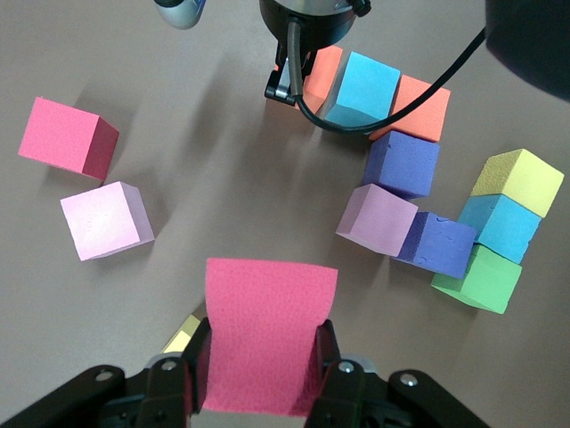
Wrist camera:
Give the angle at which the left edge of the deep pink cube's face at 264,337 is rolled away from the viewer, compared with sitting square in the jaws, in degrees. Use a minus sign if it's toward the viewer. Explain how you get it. Normal (right, down, forward): x=0.02, y=-0.33, z=-0.94
Line between the fingertips: x=1.00, y=-0.02, z=-0.01
Result: -2
